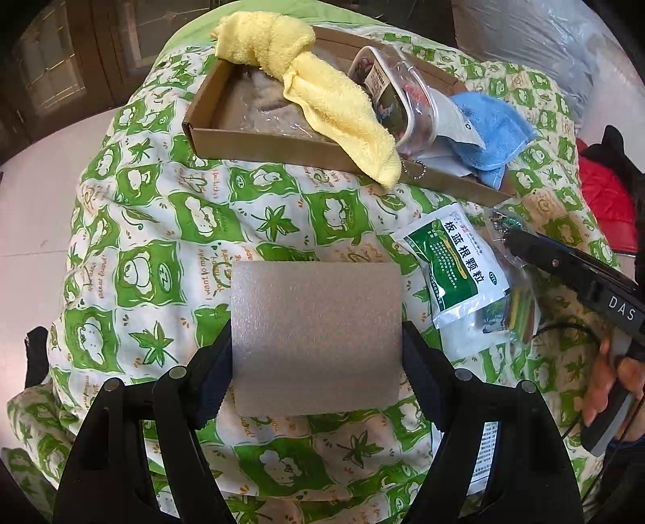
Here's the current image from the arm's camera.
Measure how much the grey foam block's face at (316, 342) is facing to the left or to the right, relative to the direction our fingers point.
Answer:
7° right
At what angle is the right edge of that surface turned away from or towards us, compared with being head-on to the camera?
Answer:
7° away
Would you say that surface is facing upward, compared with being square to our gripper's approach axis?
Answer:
yes
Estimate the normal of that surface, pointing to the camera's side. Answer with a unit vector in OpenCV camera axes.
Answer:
(0.15, -0.15, -0.98)
